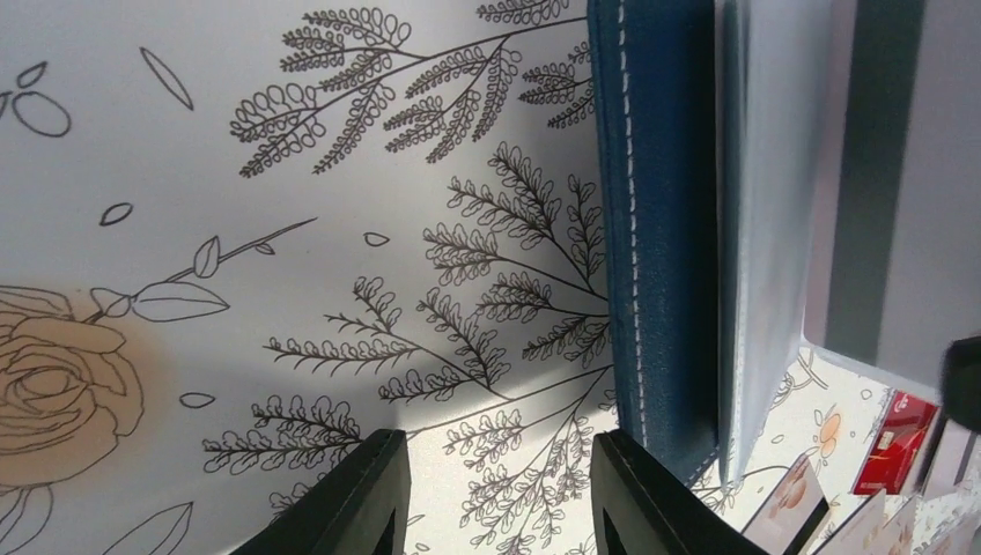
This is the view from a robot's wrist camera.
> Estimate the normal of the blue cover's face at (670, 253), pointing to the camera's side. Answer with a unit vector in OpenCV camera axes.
(0.47, 0.31, -0.83)
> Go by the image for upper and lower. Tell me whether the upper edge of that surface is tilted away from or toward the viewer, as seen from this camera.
toward
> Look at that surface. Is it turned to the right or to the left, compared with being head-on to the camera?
right
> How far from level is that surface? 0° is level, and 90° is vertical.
3 degrees
